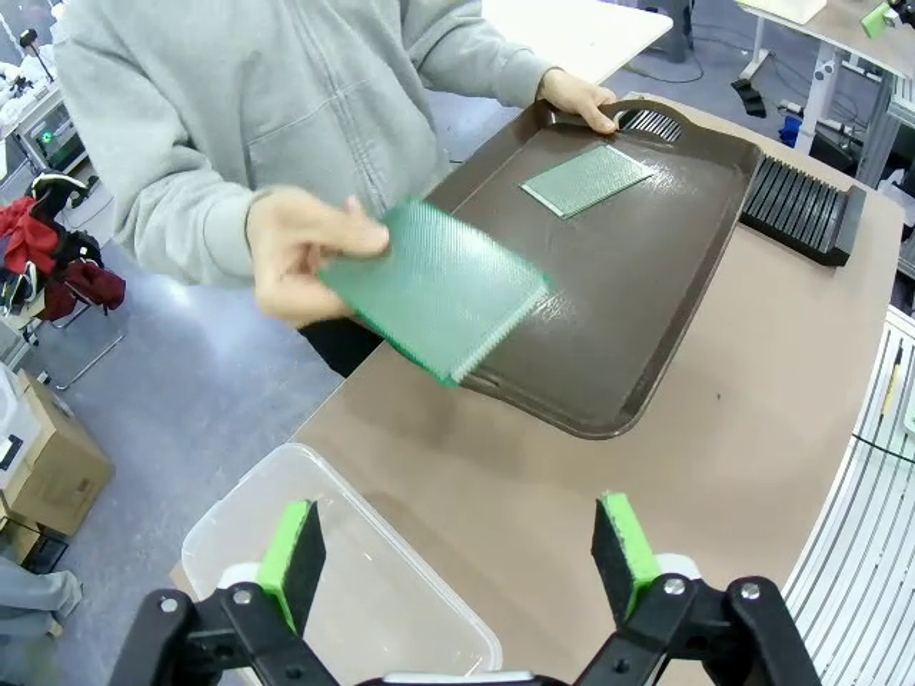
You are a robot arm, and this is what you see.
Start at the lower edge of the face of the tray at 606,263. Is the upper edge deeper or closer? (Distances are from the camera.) deeper
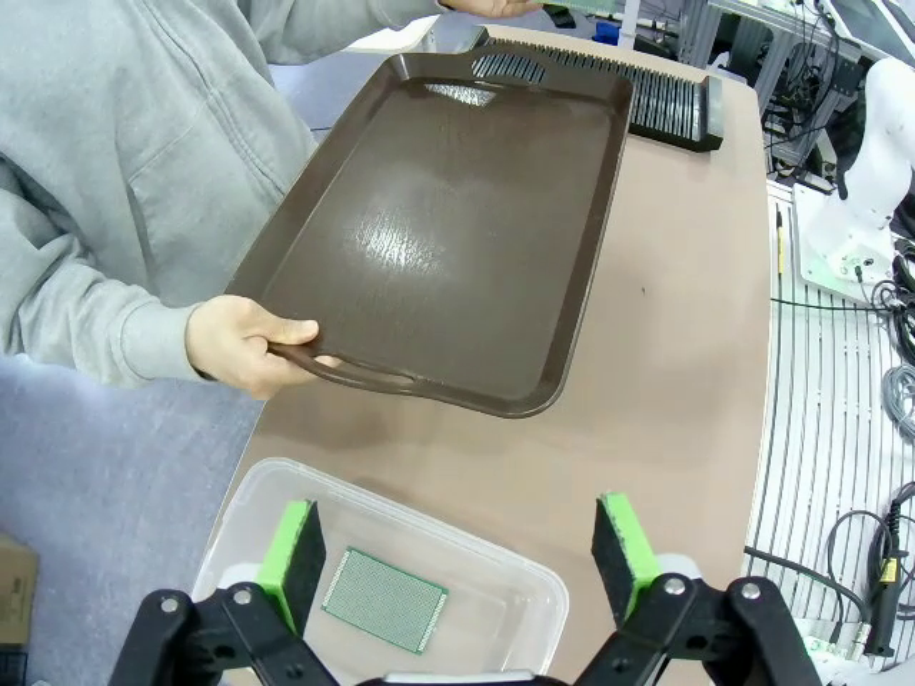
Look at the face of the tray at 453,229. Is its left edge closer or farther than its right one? farther
